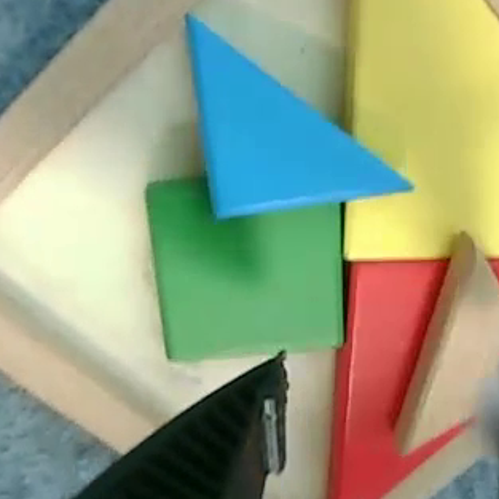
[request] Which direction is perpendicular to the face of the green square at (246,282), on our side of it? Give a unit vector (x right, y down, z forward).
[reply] x=0.09, y=0.33, z=-0.94
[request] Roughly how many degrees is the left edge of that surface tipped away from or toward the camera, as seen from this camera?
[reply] 5 degrees toward
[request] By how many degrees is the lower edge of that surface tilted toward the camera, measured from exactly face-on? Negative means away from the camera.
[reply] -22
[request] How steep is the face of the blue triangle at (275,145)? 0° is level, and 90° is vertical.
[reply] 20 degrees
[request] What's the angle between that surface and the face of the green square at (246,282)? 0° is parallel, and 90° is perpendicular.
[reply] 20 degrees
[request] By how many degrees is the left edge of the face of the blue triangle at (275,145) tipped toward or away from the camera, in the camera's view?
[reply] 10 degrees toward
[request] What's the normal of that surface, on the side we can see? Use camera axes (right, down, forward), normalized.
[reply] x=0.14, y=-0.01, z=-0.99
